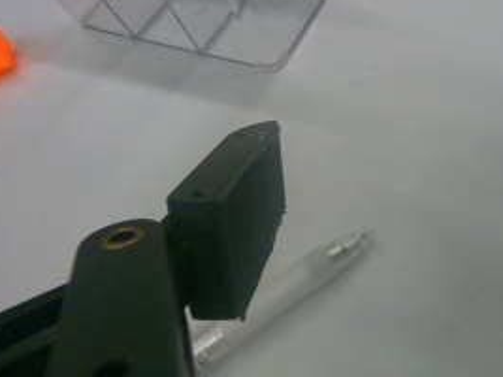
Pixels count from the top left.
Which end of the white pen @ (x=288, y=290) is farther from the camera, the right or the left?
Left
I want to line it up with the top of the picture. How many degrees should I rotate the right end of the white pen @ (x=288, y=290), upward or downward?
Turn it down by 37°
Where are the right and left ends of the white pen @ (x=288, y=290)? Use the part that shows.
(x=370, y=230) and (x=192, y=361)
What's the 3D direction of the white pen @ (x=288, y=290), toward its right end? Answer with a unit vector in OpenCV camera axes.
(0.81, -0.57, -0.12)
